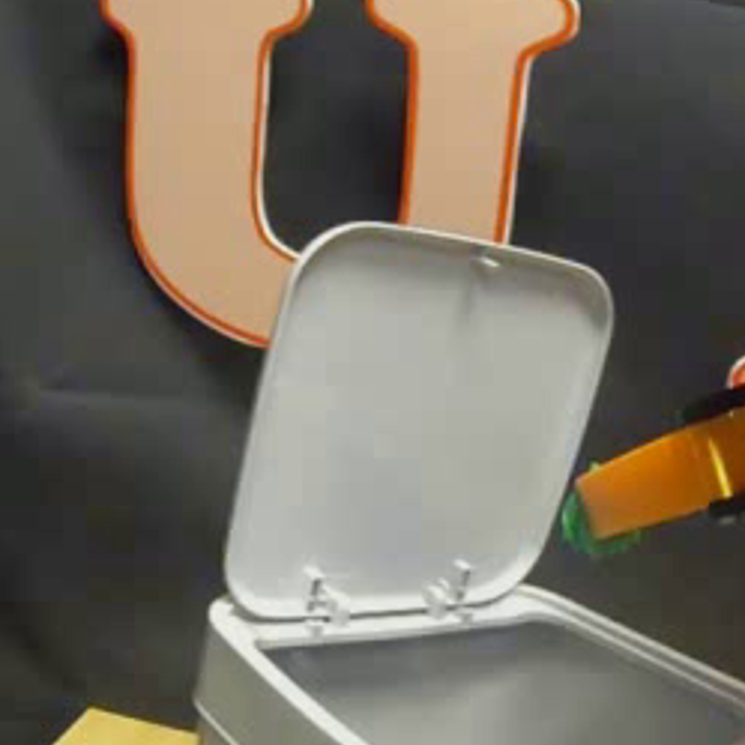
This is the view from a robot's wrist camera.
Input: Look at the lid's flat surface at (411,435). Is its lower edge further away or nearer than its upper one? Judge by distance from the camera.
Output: further away
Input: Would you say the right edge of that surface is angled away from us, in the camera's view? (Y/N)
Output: Y
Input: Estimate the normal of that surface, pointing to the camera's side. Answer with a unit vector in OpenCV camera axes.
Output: (0.56, 0.30, -0.77)
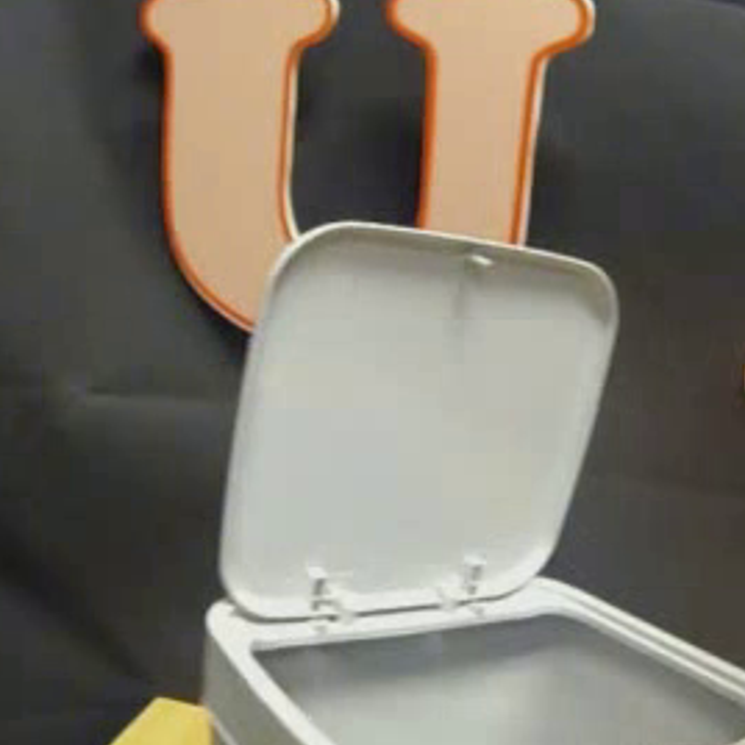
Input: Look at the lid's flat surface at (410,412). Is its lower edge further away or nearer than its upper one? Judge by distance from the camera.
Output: further away
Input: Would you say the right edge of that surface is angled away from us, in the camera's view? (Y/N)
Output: Y
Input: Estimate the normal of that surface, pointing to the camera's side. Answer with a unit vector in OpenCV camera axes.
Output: (0.50, 0.29, -0.82)
